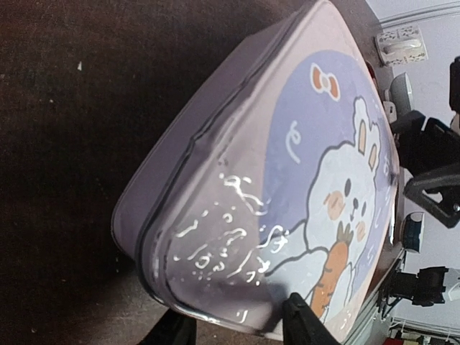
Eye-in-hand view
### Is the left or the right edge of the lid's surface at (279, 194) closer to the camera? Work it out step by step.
Normal (right, down, forward): x=0.58, y=0.01, z=-0.81
Result: Left.

